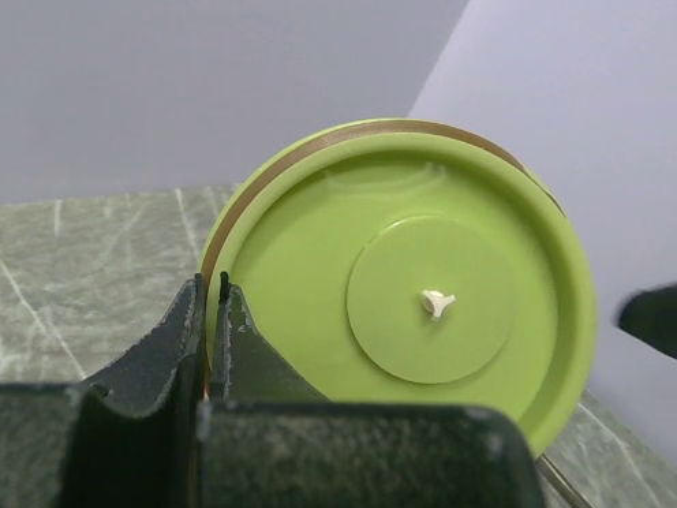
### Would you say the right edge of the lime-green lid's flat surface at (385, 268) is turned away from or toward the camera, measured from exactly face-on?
Away.

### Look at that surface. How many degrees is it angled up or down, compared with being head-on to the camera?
6° down.

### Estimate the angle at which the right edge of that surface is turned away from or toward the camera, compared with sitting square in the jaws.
0°.

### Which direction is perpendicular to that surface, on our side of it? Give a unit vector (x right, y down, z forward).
(0.18, 0.08, -0.98)

